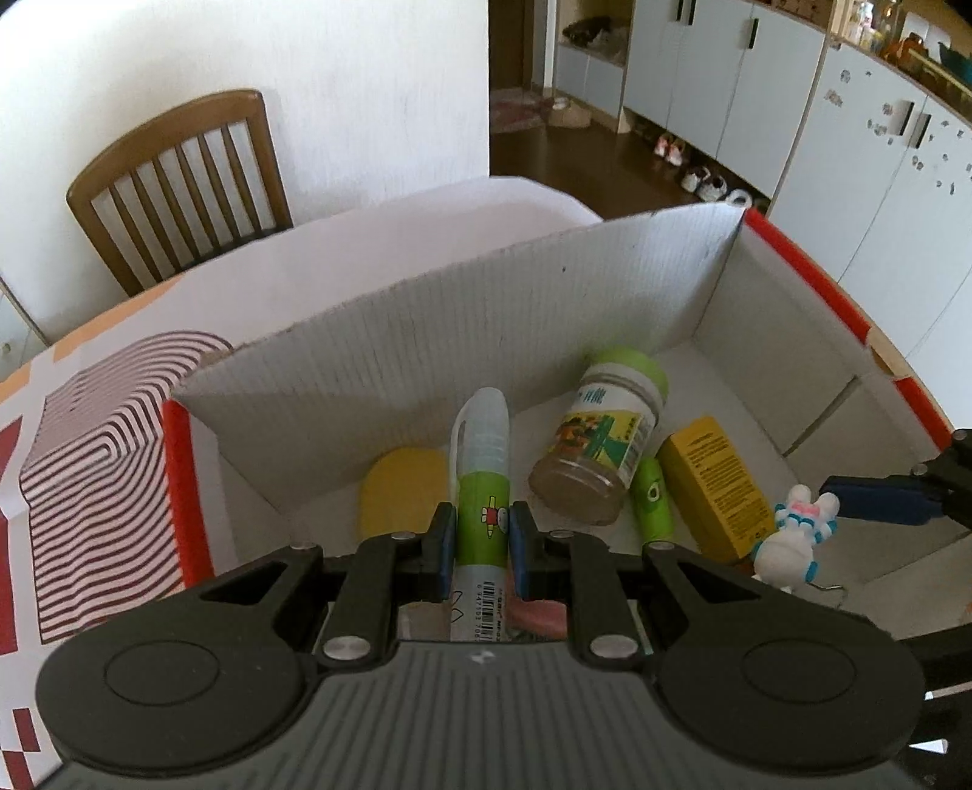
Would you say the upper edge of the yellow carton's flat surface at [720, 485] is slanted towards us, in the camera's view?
no
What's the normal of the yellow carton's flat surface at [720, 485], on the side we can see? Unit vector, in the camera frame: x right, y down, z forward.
(-0.02, -0.55, -0.83)
